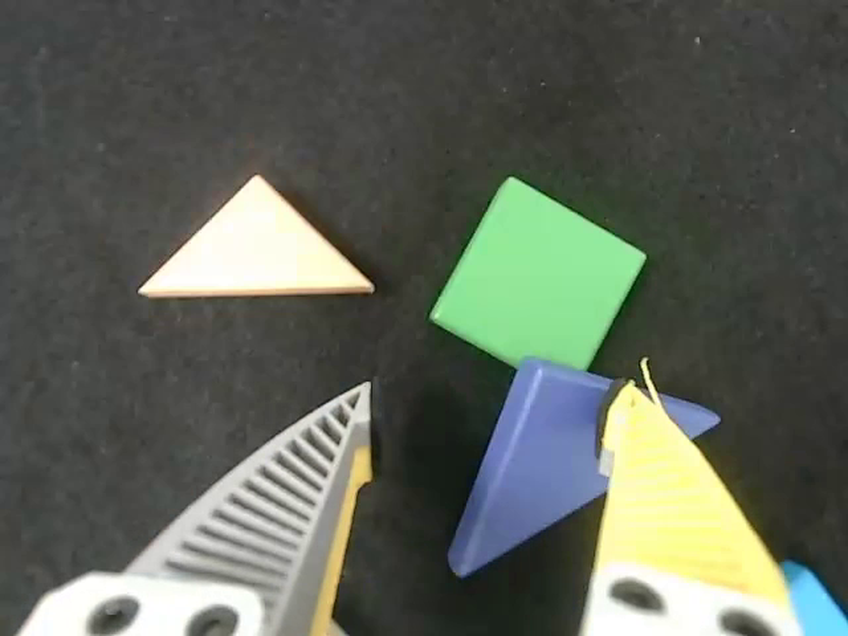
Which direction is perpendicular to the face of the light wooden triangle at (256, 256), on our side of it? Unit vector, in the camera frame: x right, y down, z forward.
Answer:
(0.04, -0.06, -1.00)
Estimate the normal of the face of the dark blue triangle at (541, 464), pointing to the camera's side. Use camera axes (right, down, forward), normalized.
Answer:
(0.16, 0.19, -0.97)
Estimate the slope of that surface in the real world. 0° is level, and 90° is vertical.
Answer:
18 degrees
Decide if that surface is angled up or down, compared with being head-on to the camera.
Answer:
down
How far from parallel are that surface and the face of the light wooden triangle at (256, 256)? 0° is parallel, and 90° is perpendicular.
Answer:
16 degrees
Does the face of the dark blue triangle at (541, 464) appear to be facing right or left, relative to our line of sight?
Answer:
right
